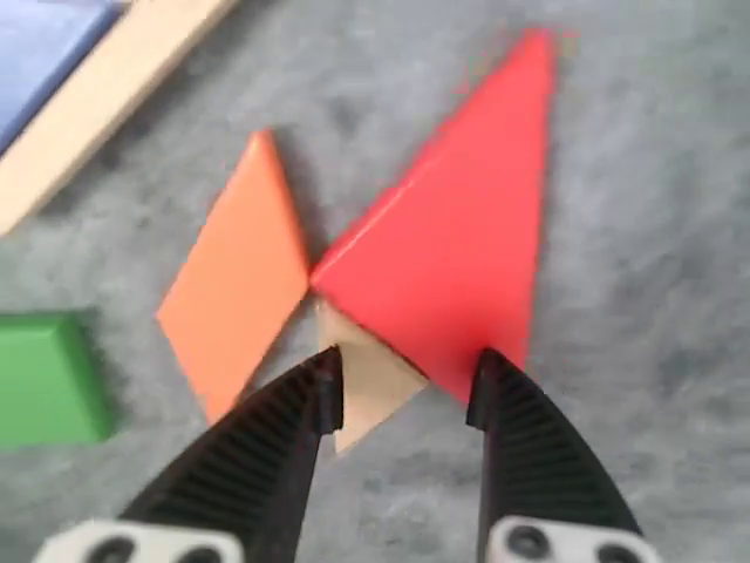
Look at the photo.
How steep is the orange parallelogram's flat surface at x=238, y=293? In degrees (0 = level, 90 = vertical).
2°.
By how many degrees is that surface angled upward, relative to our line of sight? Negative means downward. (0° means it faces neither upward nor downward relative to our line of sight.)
-30
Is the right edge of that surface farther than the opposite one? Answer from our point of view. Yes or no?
No.
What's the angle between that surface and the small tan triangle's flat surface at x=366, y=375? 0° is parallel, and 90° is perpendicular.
3°.
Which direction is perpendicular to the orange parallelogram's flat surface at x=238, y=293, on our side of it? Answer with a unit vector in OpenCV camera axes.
x=-0.12, y=0.45, z=-0.89
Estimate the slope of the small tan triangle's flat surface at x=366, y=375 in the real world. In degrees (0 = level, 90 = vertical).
2°.
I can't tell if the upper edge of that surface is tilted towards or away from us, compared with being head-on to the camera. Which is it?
Towards us.
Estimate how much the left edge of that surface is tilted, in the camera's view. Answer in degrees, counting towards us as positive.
-7
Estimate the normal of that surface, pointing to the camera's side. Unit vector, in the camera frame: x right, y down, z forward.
x=-0.09, y=0.41, z=-0.91
